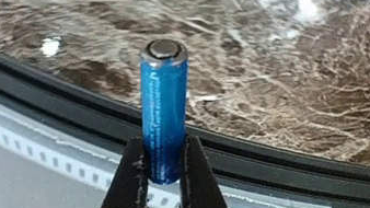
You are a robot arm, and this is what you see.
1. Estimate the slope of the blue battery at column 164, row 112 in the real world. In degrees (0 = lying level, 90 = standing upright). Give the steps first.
Ends: lower column 165, row 184; upper column 163, row 39
Axis, upper to lower (right, down, forward): [-0.01, 0.77, 0.64]
Up: [-0.20, 0.77, -0.61]
Result: 12°
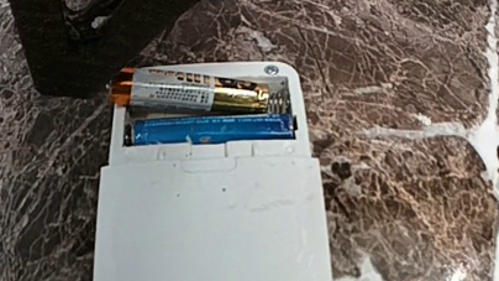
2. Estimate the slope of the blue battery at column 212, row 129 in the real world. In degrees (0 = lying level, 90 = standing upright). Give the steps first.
Ends: left column 132, row 134; right column 293, row 128
Axis, right to left (right, down, forward): [-1.00, 0.03, -0.04]
Up: [0.00, -0.53, -0.85]
Result: 1°
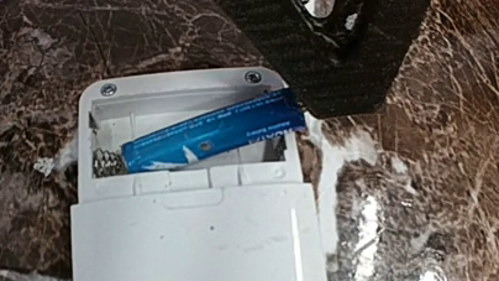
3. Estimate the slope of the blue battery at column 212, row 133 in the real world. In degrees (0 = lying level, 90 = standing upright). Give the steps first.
Ends: left column 125, row 164; right column 301, row 107
Axis, right to left (right, down, forward): [-0.95, 0.30, -0.01]
Up: [0.12, -0.46, -0.88]
Result: 14°
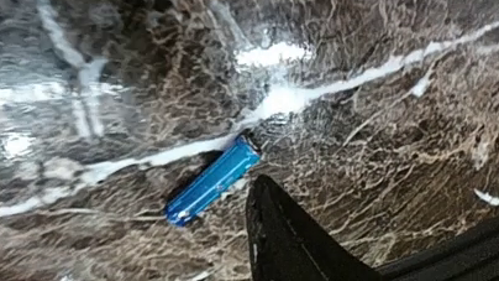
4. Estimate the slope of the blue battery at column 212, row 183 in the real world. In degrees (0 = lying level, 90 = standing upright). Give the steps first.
Ends: right column 254, row 143; left column 168, row 221
Axis, left to right (right, down, forward): [0.68, -0.68, -0.28]
Up: [0.21, 0.54, -0.82]
Result: 0°
